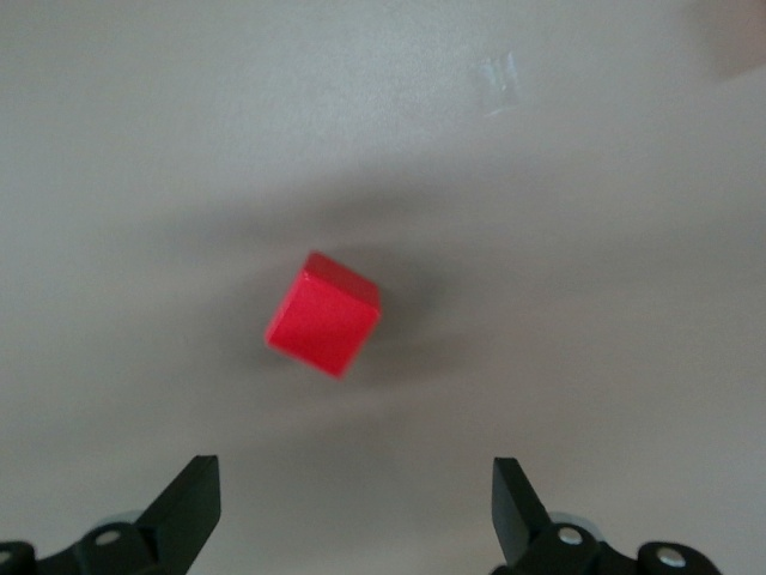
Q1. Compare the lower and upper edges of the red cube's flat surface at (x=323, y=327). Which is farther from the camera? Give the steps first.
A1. Normal (right, down, forward): (0.04, 0.33, -0.94)
Result: the lower edge

